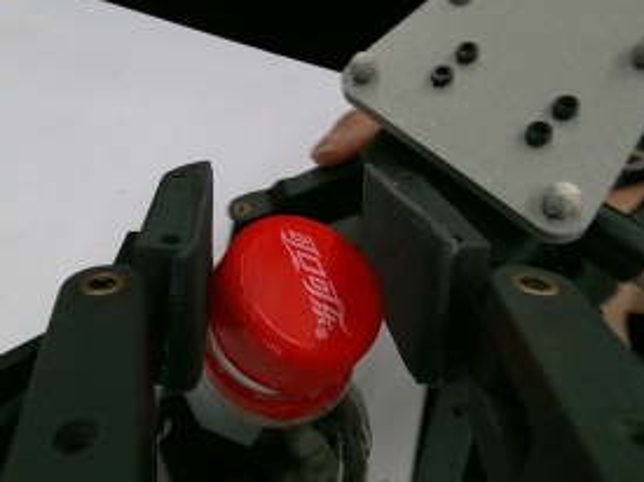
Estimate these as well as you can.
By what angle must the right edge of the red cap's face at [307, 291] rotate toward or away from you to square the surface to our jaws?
Turn it toward me by 13°
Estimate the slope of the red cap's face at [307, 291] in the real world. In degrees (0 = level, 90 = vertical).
8°
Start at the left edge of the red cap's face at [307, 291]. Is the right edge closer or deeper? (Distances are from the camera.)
Deeper
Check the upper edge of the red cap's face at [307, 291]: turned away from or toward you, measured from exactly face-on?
Away
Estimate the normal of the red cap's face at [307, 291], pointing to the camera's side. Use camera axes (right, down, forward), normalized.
[0.33, -0.52, -0.79]
